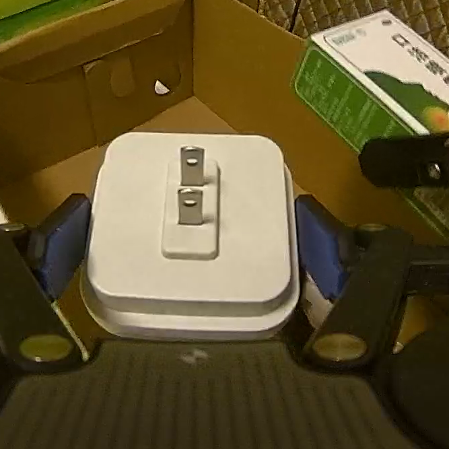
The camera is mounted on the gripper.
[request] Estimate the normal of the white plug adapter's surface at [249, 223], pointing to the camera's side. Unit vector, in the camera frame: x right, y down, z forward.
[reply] x=0.05, y=-0.49, z=-0.87
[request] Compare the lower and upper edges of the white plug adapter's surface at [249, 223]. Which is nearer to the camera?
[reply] Lower
